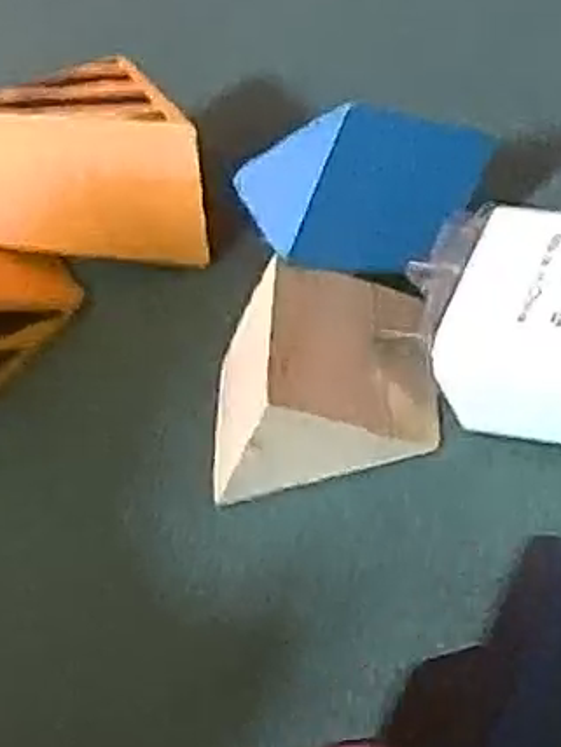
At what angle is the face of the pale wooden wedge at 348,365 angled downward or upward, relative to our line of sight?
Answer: Upward by 34 degrees.
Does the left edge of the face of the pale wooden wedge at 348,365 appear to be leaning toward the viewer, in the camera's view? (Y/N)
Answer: Y
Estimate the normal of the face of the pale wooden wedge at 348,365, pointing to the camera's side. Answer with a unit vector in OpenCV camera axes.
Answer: [0.31, -0.51, -0.80]
